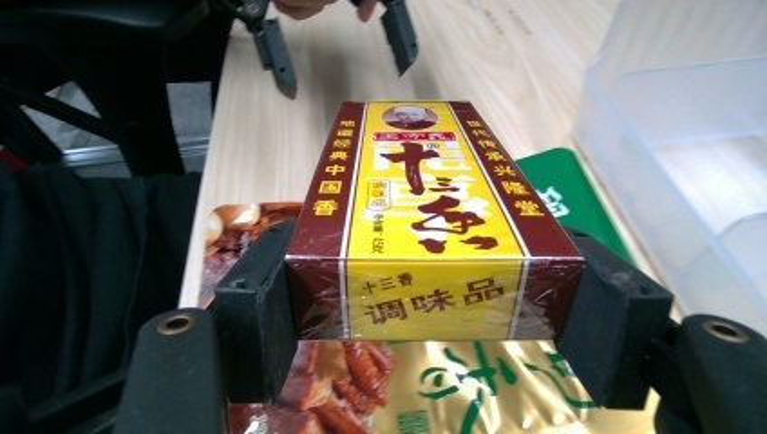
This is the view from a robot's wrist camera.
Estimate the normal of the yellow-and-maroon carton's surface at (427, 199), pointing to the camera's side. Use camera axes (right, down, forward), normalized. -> [0.00, -0.84, -0.55]
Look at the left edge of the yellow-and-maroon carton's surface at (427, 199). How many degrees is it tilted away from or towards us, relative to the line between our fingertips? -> 0°
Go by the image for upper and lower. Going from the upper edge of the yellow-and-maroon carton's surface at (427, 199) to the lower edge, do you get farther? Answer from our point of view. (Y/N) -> N
